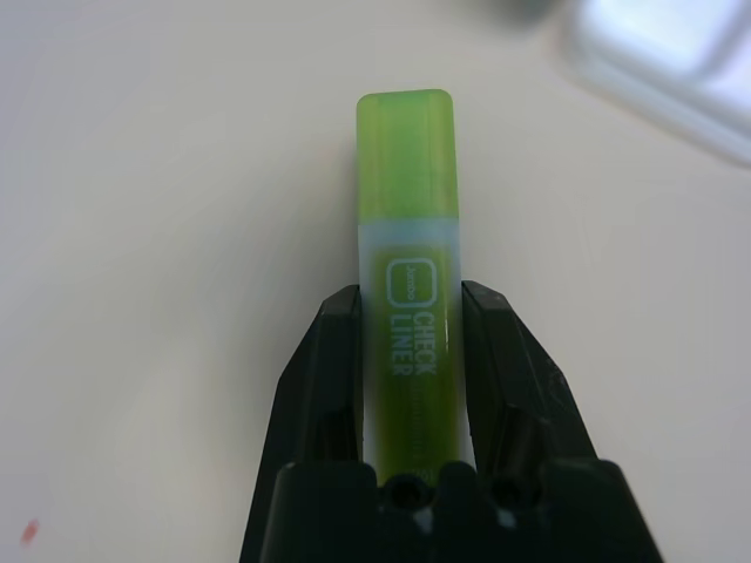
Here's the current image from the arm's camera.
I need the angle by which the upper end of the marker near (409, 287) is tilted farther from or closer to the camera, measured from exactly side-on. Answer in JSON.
{"direction": "farther", "degrees": 6}

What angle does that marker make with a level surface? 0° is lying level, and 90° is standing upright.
5 degrees

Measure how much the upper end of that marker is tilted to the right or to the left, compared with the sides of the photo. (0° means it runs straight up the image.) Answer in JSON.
{"direction": "none", "degrees": 0}

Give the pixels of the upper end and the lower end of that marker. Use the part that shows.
(407, 91) and (410, 484)

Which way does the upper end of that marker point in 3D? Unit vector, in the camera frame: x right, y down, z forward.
x=0.00, y=-0.99, z=0.10

